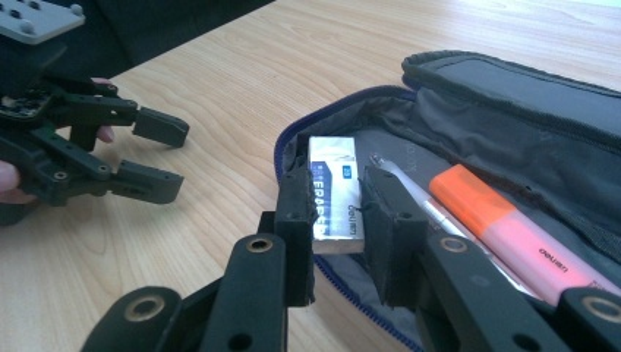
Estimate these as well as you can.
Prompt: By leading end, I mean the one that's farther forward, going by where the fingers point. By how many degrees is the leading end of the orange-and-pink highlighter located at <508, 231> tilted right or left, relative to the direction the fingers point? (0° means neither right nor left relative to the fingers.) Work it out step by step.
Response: Ends: left <442, 169>; right <595, 311>
Axis, right to left (right, down, forward): x=-0.41, y=-0.64, z=0.64
Fingers: x=-0.01, y=-0.31, z=0.95
Result: 27° left.

